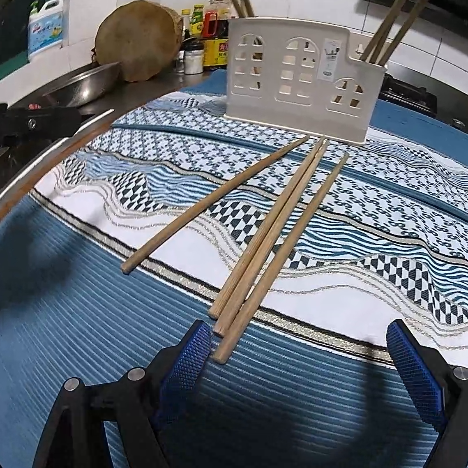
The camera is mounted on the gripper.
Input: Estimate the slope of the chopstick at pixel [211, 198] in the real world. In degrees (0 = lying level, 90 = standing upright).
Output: 1 degree
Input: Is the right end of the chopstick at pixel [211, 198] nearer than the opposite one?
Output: No
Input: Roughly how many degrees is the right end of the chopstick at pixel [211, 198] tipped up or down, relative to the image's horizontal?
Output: Up by 36 degrees
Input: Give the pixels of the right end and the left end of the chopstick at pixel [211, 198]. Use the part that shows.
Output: [308, 136] and [122, 271]
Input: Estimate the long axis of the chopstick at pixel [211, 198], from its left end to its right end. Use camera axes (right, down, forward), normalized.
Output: [0.67, -0.58, 0.46]
